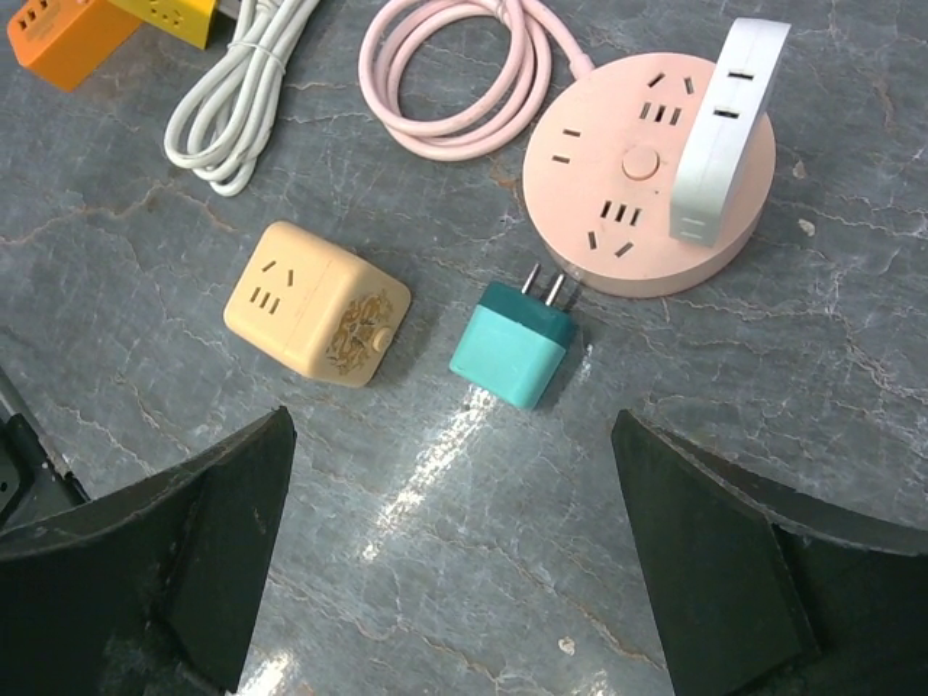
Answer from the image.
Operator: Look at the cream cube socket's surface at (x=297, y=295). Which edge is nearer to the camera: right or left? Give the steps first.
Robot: Normal (right, down, forward): (-0.34, -0.16, -0.93)
Result: Right.
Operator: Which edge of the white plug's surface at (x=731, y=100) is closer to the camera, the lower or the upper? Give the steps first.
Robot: Normal (right, down, forward): (-0.32, -0.18, -0.93)
Result: Lower.
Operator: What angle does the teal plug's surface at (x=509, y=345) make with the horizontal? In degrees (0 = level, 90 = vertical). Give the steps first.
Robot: Normal (right, down, forward): (-0.33, -0.14, -0.93)
Up: (-0.33, -0.16, -0.93)
Result: 2°.
